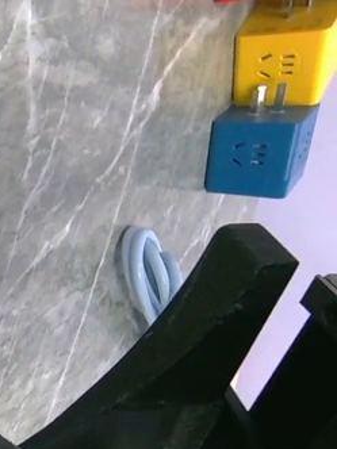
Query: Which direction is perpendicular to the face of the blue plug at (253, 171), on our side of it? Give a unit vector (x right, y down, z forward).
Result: x=-0.37, y=0.34, z=-0.87
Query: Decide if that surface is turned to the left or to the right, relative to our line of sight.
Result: left
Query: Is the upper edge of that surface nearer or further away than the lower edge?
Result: nearer
